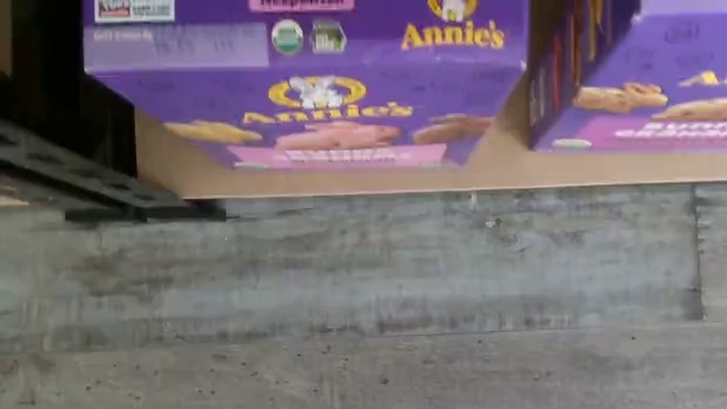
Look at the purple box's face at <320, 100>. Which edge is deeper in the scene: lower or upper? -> The lower edge.
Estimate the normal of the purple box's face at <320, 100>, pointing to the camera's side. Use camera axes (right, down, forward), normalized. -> x=0.02, y=0.99, z=-0.14
